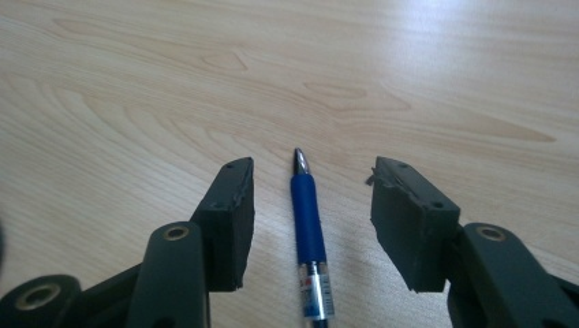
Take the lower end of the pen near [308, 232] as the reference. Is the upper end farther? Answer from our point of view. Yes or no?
yes
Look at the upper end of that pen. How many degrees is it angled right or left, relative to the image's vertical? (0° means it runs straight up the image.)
7 deg left
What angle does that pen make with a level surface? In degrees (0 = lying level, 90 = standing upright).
2 deg
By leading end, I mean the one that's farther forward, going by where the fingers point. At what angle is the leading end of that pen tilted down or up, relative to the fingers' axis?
41 deg up
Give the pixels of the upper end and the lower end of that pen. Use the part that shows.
[298, 148] and [320, 327]
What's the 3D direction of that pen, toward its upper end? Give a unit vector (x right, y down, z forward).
x=-0.09, y=-0.84, z=0.53
